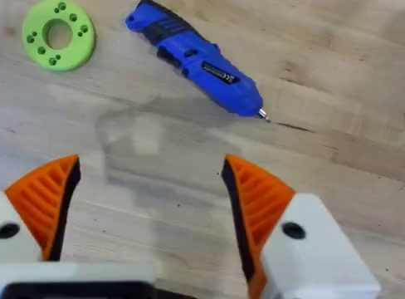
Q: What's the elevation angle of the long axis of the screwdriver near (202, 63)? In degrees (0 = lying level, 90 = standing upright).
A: 2°
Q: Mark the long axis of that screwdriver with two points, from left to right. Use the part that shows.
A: (134, 5) and (269, 120)
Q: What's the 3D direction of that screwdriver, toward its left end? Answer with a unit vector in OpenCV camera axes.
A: x=-0.74, y=-0.63, z=-0.24
